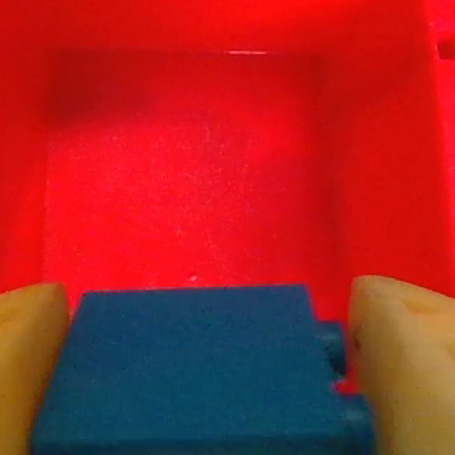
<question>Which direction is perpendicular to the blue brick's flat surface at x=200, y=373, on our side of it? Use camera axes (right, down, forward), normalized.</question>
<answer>x=0.00, y=-0.85, z=-0.52</answer>
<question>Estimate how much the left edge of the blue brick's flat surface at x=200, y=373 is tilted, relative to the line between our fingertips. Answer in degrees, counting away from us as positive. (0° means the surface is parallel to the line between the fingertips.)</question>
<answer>0</answer>
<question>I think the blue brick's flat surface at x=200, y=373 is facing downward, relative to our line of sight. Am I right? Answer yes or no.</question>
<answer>no</answer>
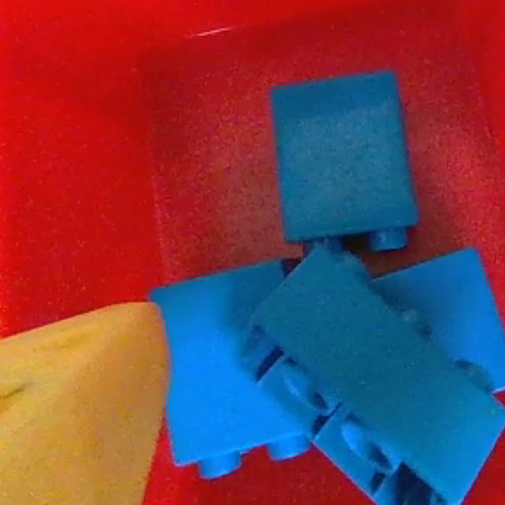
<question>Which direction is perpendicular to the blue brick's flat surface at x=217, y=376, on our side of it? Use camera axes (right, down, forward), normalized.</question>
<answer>x=-0.19, y=0.01, z=-0.98</answer>
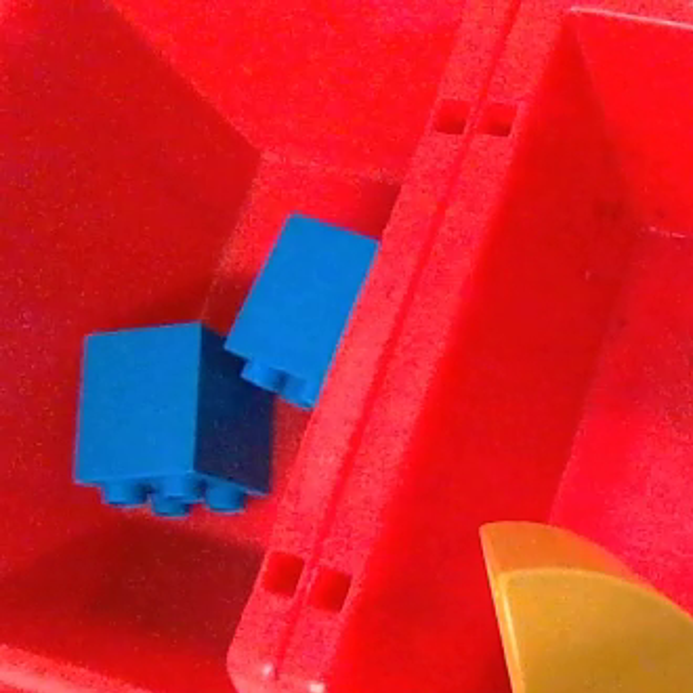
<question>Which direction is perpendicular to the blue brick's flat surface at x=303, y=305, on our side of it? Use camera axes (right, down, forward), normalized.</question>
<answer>x=-0.48, y=-0.36, z=-0.80</answer>
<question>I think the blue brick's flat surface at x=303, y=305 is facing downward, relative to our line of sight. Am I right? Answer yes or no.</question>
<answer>no</answer>
